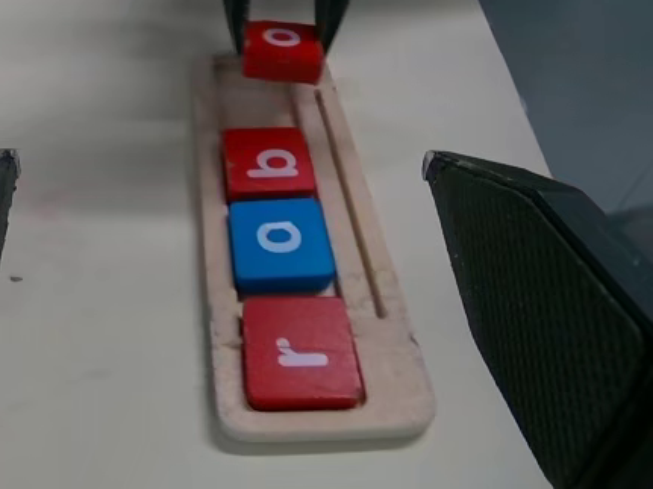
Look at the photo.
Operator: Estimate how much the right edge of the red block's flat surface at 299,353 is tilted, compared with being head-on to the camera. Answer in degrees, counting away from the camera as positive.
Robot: 8
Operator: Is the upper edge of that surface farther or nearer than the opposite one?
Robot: Farther.
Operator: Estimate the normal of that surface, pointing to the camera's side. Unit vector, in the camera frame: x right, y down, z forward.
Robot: x=0.15, y=-0.57, z=-0.81
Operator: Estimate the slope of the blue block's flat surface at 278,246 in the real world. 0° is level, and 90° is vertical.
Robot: 1°.
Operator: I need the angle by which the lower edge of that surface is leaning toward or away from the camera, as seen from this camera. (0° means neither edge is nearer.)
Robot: Toward by 36°.
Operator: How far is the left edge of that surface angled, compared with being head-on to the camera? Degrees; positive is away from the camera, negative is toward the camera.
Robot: -6
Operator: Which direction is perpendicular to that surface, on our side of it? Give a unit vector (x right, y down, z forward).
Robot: x=0.14, y=-0.59, z=-0.80
